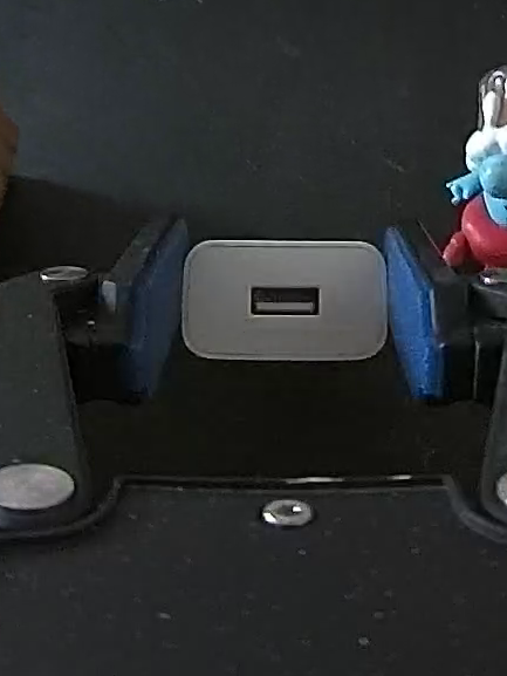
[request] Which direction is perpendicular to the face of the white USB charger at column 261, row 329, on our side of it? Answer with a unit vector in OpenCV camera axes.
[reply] x=-0.05, y=0.00, z=-1.00
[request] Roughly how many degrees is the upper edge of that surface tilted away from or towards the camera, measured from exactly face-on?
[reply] Away by 1°
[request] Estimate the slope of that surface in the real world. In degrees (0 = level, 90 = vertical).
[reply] 21°
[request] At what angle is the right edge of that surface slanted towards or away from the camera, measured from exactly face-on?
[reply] Towards by 2°
